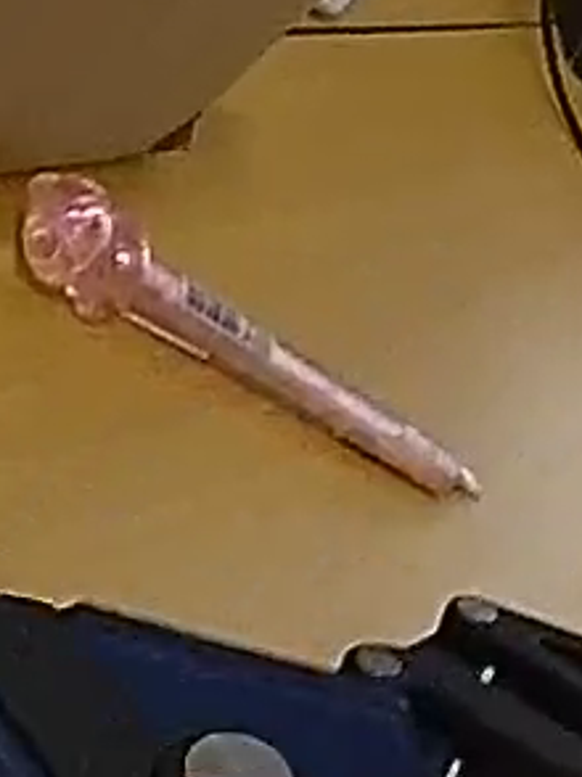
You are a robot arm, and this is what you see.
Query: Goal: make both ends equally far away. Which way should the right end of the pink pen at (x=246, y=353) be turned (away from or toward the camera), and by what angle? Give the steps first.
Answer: Ends: right (x=475, y=498); left (x=8, y=211)
Axis, left to right (right, down, forward): x=0.65, y=0.38, z=0.66
Result: turn it toward the camera by 41°
